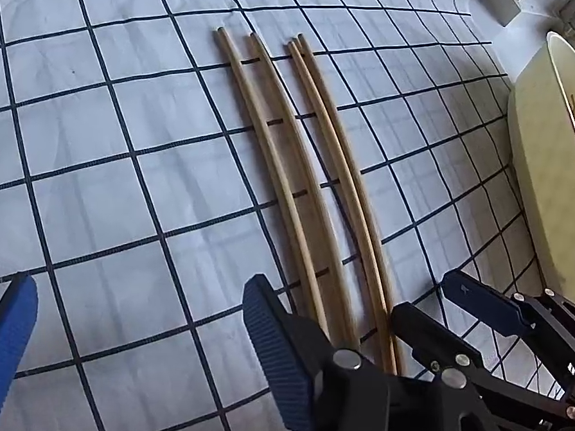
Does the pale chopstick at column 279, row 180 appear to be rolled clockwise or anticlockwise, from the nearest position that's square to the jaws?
anticlockwise
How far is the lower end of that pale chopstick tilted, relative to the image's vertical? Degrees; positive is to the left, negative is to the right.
-18
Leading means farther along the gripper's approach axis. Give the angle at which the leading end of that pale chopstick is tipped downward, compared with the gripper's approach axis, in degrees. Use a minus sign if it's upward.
-54
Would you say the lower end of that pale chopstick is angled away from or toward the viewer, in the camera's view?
toward the viewer
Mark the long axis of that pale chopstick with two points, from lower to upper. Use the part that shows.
column 321, row 337 and column 221, row 27
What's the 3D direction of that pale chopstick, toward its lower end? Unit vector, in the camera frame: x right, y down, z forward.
(0.30, 0.94, -0.16)
